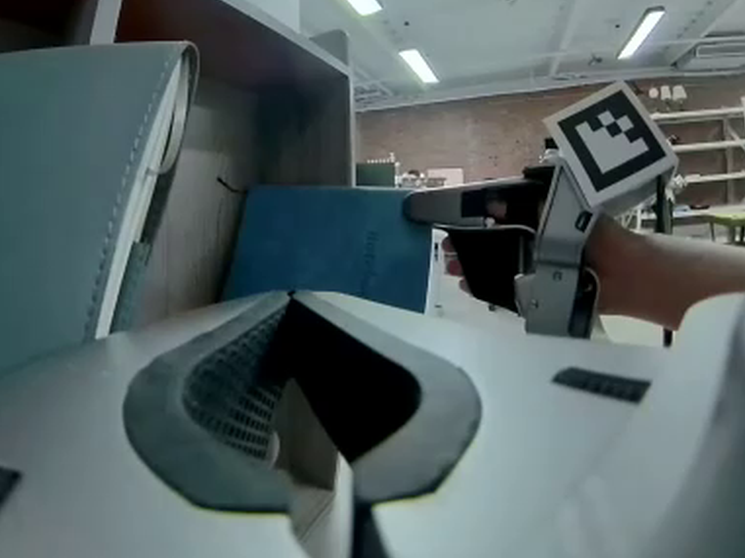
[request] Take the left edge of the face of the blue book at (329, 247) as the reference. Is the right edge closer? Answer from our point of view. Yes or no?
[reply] yes
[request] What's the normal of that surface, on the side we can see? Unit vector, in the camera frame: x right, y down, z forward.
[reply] [-0.31, -0.02, -0.95]
